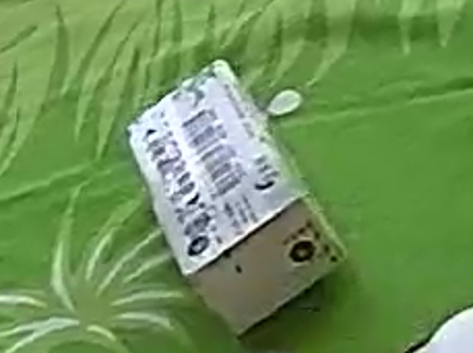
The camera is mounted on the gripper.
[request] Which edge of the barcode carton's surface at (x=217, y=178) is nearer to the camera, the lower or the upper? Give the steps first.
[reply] Normal (right, down, forward): x=-0.50, y=-0.65, z=-0.57
Result: Lower.
